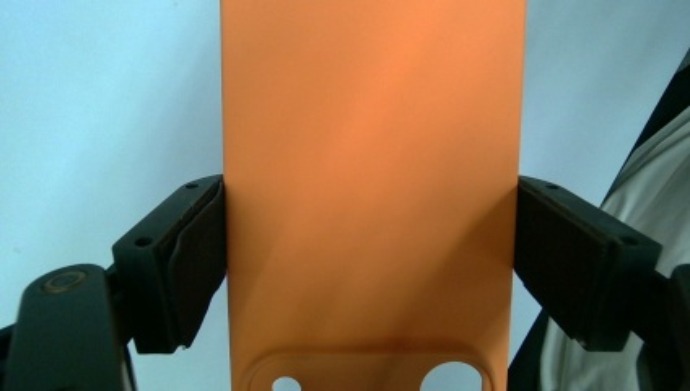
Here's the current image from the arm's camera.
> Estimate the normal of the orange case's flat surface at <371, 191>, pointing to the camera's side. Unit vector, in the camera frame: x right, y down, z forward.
[0.03, 0.09, -1.00]
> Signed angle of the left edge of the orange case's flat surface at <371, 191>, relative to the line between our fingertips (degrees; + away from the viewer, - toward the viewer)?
-2
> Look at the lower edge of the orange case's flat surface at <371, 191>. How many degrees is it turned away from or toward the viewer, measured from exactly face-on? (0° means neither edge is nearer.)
5 degrees away
